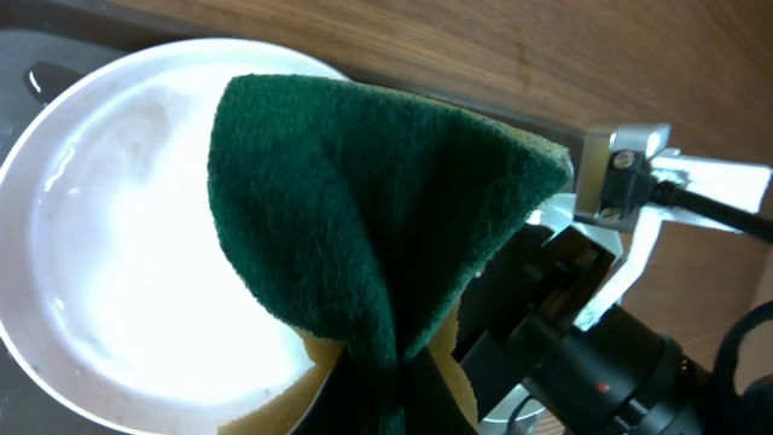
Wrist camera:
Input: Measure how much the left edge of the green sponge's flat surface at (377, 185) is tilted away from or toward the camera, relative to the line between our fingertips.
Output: 3° away
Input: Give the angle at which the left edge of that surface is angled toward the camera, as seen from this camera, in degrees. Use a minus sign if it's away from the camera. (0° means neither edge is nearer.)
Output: -4
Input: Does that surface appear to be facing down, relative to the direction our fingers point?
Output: no
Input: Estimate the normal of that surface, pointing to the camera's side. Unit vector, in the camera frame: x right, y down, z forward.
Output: [-0.05, -0.02, -1.00]
